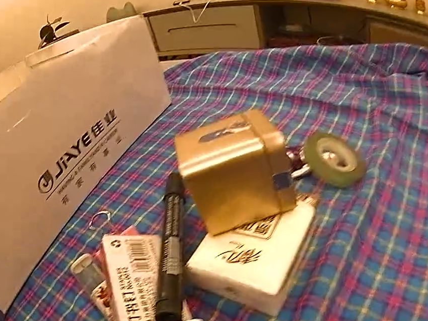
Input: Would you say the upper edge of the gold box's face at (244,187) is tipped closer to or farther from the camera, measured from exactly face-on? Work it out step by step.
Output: Normal (right, down, forward): x=0.13, y=0.43, z=-0.89
Result: closer to the camera
